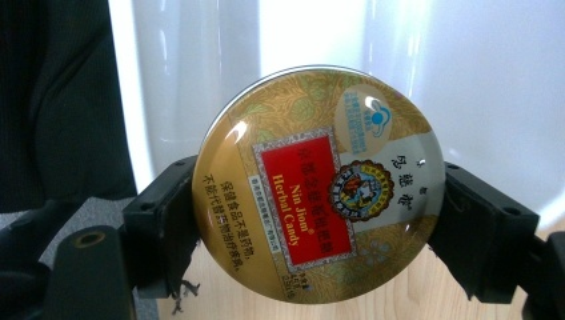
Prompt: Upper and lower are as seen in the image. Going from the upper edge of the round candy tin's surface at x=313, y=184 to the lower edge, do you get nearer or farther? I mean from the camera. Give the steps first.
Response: Normal (right, down, forward): [0.03, 0.27, -0.96]
Result: Farther

